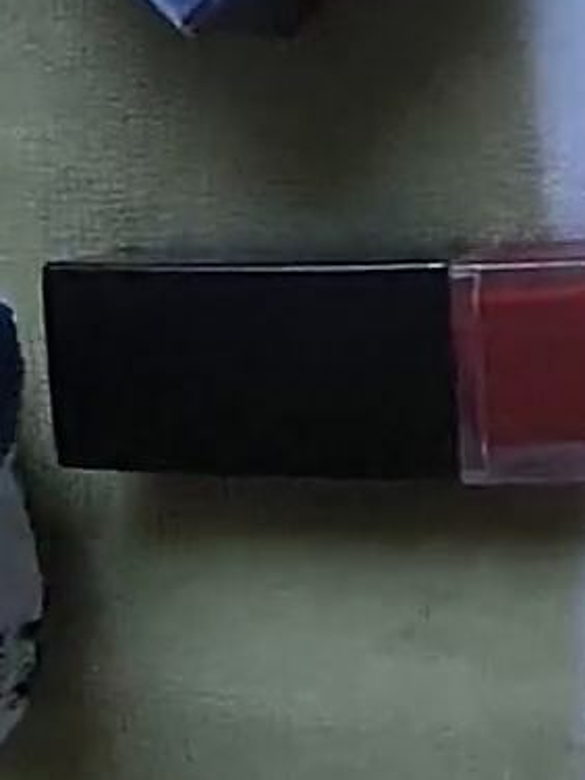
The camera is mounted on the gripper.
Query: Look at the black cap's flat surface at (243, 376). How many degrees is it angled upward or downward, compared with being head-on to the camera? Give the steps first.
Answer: Normal (right, down, forward): (-0.29, 0.28, -0.92)
Result: down by 16 deg
